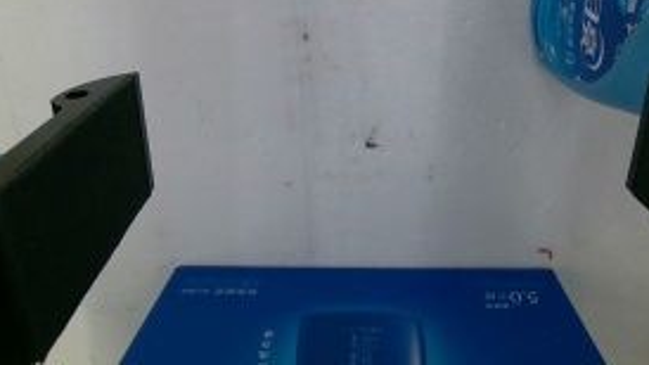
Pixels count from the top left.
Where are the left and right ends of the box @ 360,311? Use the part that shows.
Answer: 132,309 and 594,311
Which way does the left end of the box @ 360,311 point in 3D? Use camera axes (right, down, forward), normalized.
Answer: [-1.00, 0.00, 0.06]
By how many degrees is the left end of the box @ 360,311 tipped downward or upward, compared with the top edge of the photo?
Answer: 0 degrees
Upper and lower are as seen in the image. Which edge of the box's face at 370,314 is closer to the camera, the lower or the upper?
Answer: lower
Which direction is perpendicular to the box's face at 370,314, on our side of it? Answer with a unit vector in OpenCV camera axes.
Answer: [-0.02, -0.90, -0.44]
